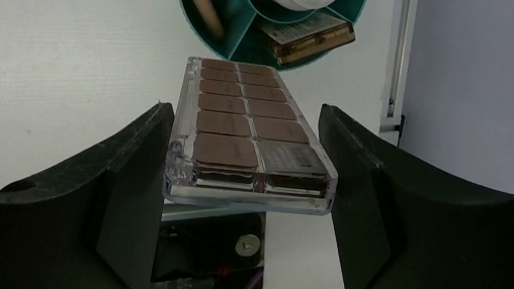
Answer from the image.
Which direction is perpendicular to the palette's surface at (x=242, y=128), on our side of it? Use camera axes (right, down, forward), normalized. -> x=0.13, y=-0.88, z=-0.46
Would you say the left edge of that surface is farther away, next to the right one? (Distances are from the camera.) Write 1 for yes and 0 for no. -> 0
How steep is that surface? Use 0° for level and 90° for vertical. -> 90 degrees.
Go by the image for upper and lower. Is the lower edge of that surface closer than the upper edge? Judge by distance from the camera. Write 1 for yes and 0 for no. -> 1
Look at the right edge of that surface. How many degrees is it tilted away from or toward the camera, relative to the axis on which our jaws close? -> 8 degrees away.
